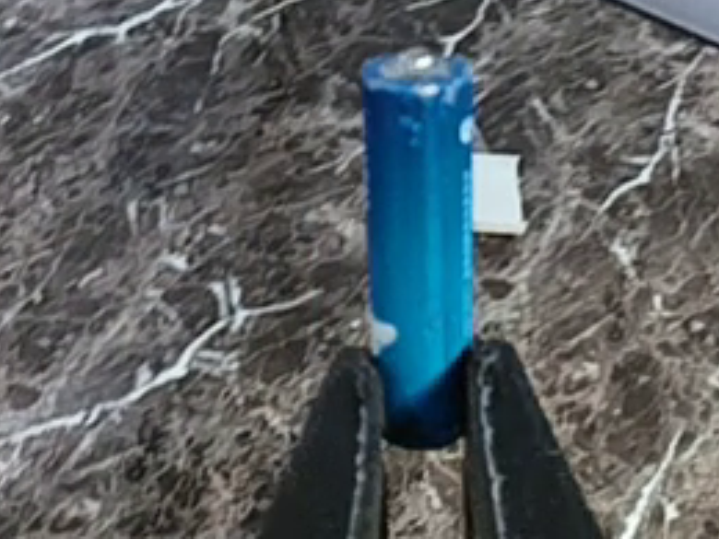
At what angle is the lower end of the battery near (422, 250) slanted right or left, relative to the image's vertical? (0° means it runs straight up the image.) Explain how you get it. Ends: lower (425, 449); upper (418, 50)
Result: Right by 1°.
